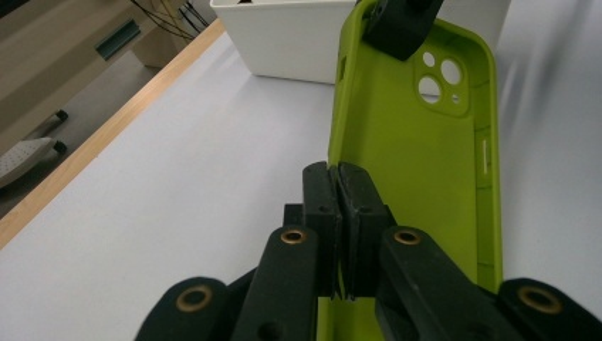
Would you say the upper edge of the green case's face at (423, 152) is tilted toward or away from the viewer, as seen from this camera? away
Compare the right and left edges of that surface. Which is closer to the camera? the left edge
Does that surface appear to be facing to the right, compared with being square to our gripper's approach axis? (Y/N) Y
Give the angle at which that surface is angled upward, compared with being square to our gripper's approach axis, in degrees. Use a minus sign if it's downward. 25
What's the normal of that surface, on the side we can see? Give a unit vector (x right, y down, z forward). x=0.26, y=-0.13, z=-0.96
